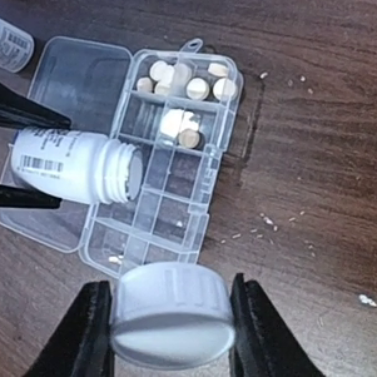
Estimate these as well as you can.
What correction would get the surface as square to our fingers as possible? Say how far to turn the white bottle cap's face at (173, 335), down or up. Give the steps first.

Normal (right, down, forward): [0.08, 0.57, -0.81]
Fingers: [-0.04, -0.63, 0.77]
Result: turn it down by 4°

